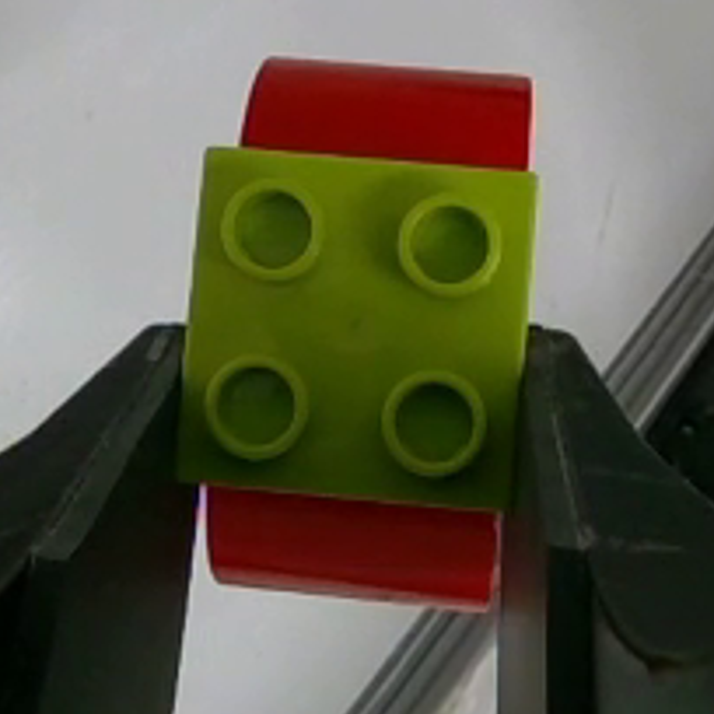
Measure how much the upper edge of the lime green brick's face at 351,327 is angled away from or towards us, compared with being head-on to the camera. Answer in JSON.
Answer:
{"direction": "none", "degrees": 0}
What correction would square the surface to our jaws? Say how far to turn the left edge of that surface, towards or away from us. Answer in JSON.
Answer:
{"turn": "towards", "degrees": 4}
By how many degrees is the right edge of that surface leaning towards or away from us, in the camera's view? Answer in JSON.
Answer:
{"direction": "towards", "degrees": 5}
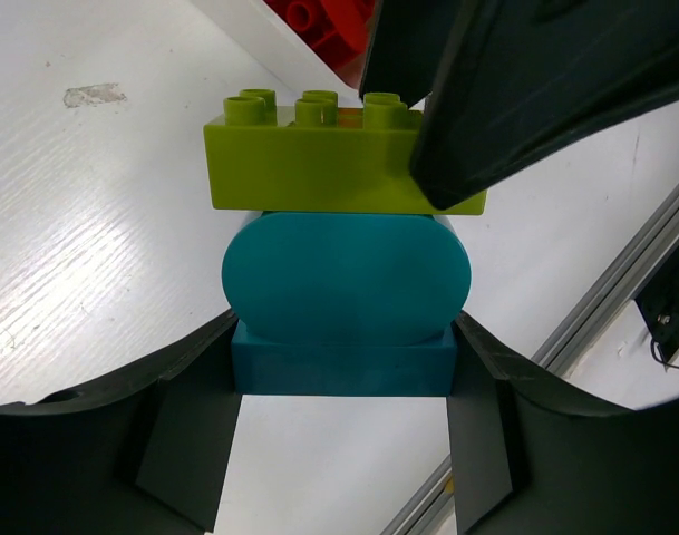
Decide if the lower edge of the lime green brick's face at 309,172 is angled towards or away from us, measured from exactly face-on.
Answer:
Away.
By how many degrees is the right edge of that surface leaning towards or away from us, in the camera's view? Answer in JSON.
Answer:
{"direction": "towards", "degrees": 6}
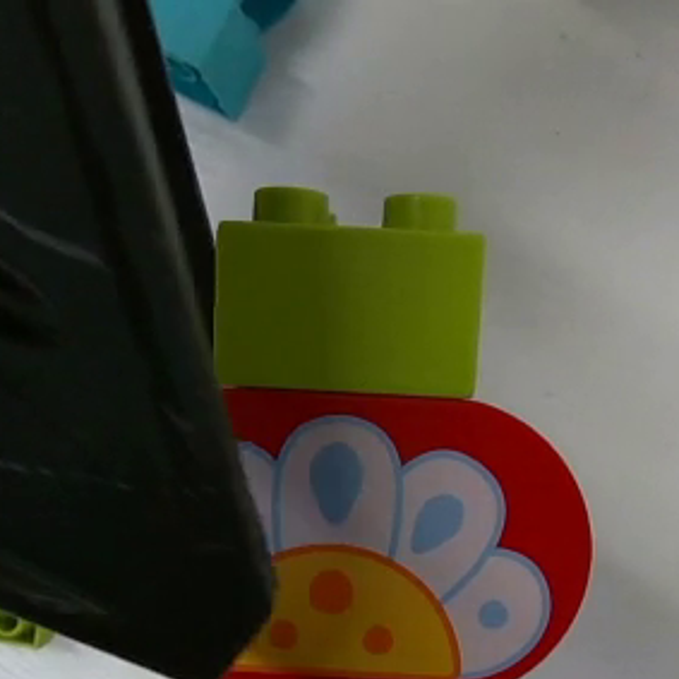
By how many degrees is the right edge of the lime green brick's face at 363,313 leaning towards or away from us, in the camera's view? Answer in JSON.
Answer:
{"direction": "none", "degrees": 0}
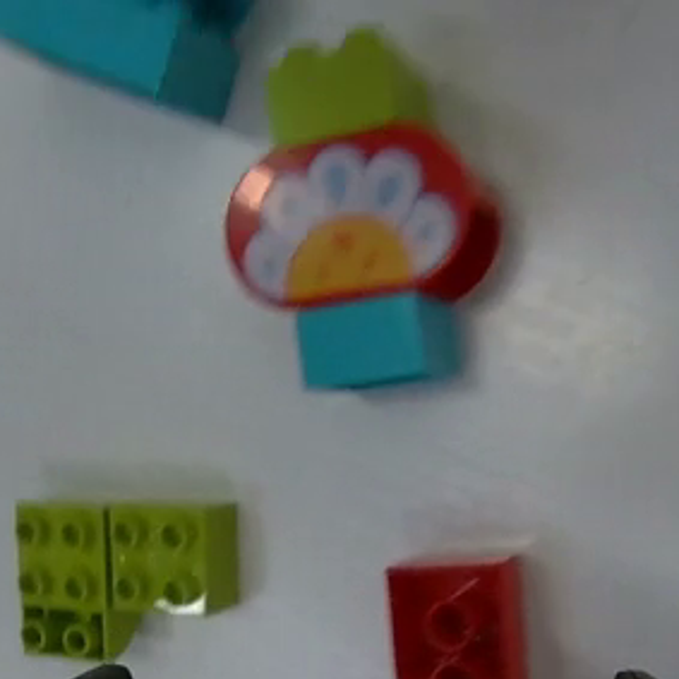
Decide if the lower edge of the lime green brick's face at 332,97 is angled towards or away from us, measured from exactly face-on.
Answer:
Towards.
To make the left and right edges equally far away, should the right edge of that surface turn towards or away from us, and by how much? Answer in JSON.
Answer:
{"turn": "away", "degrees": 24}
